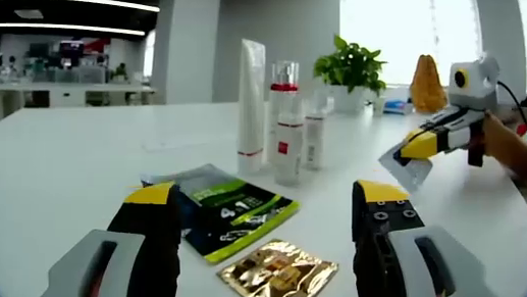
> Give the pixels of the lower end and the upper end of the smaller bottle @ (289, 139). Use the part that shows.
(284, 185) and (292, 93)
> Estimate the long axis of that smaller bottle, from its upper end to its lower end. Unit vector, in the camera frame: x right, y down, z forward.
[-0.06, 0.96, 0.27]
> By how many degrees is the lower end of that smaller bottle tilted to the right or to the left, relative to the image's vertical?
To the left by 5 deg.
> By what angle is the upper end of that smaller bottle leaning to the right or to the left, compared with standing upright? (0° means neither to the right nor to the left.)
0 deg.
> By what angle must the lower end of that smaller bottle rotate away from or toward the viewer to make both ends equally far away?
Turn it toward the viewer by 14 deg.
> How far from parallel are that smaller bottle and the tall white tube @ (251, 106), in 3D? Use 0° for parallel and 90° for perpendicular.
3 deg.
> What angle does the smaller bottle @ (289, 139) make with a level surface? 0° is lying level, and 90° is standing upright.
88 deg.
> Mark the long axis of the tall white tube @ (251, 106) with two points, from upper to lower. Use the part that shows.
(253, 39) and (250, 173)
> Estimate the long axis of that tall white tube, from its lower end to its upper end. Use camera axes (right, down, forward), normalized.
[0.03, -0.95, -0.31]
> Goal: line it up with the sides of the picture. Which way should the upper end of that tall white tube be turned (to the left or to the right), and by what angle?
Turn it to the left by 1 deg.
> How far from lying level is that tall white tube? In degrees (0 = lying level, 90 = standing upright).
89 deg.
